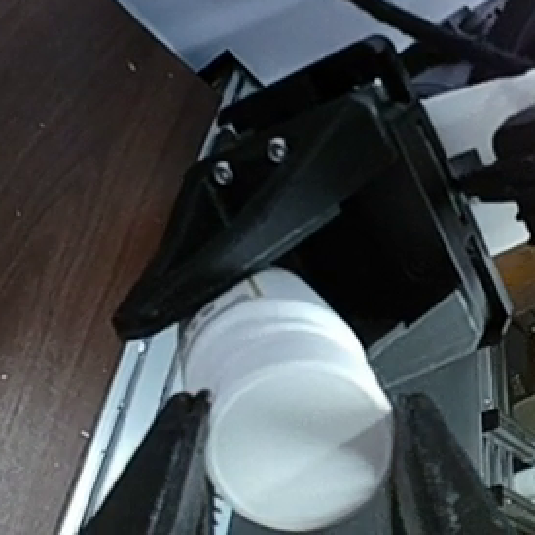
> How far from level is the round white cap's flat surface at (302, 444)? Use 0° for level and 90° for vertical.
58°
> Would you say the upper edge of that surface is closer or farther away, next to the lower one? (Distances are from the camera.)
closer
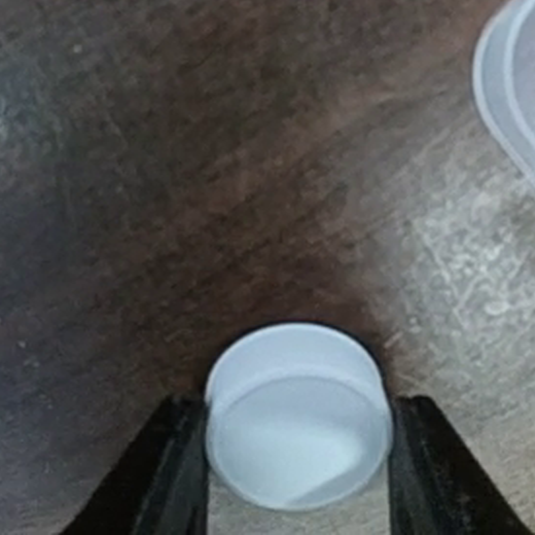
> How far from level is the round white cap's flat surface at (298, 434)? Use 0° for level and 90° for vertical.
4°
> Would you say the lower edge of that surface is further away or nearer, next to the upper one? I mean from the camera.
further away
